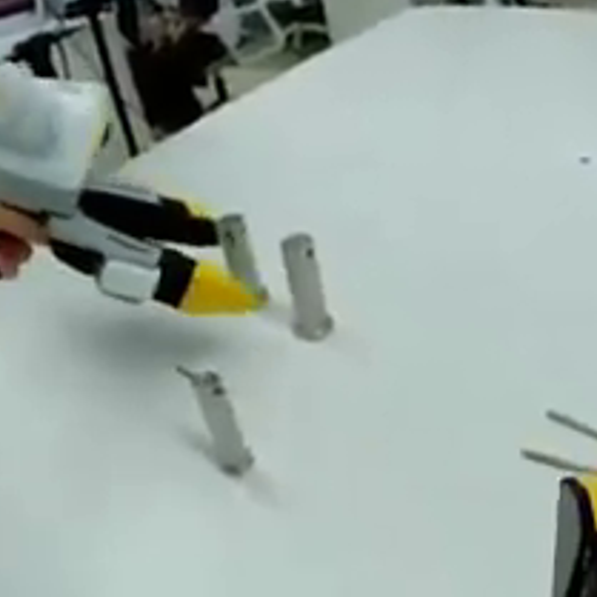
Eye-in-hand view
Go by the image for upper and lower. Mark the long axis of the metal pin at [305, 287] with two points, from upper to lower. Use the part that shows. [296, 235] and [313, 339]
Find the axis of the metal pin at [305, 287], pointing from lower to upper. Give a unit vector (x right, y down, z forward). x=-0.15, y=-0.81, z=-0.56
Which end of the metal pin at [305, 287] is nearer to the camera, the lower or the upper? Upper
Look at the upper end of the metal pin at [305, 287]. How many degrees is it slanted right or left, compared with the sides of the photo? Left by 10 degrees
